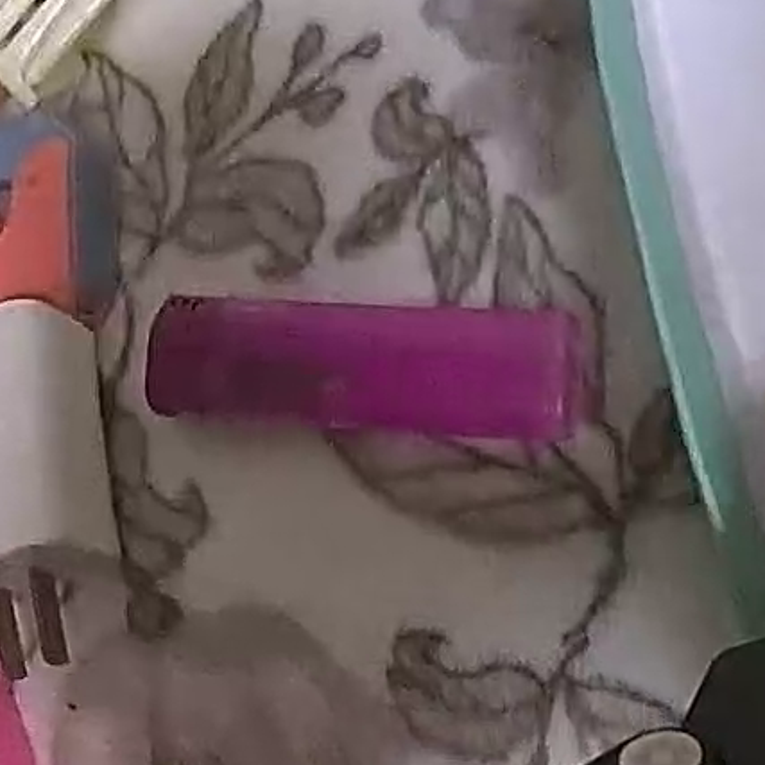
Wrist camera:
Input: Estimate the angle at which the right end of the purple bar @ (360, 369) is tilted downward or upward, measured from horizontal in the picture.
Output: Downward by 3 degrees
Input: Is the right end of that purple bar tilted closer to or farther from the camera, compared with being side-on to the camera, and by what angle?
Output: Closer to the camera by 29 degrees
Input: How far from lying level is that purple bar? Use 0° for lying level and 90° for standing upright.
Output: 1 degree
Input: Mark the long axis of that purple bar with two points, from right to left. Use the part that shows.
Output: (579, 379) and (146, 356)
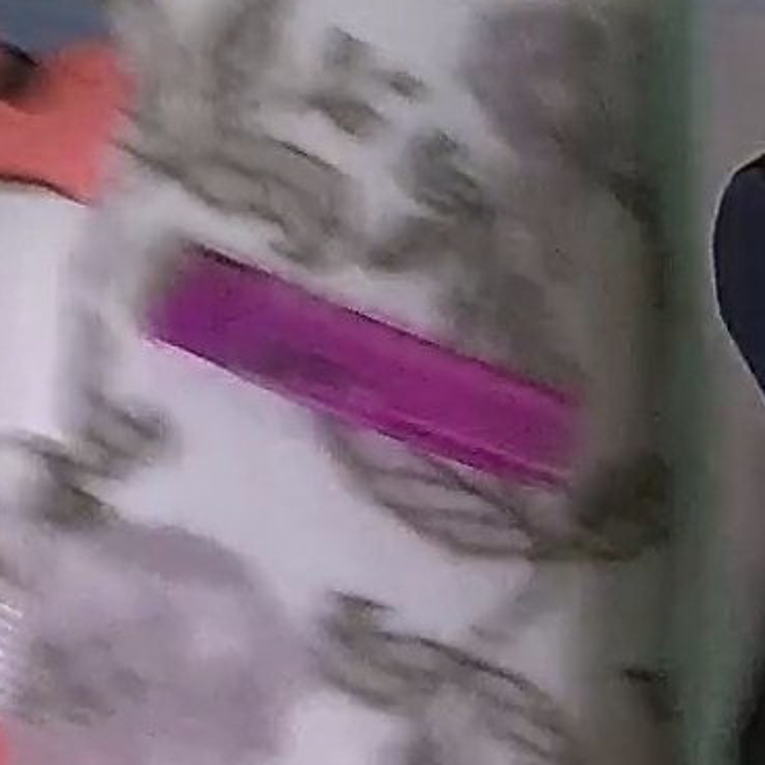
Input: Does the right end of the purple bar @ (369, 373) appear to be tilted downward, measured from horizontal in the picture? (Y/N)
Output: Y
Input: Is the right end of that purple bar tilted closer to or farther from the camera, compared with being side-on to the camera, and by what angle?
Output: Farther from the camera by 11 degrees
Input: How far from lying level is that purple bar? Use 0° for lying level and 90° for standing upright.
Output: 1 degree
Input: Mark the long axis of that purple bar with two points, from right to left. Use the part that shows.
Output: (579, 458) and (161, 279)
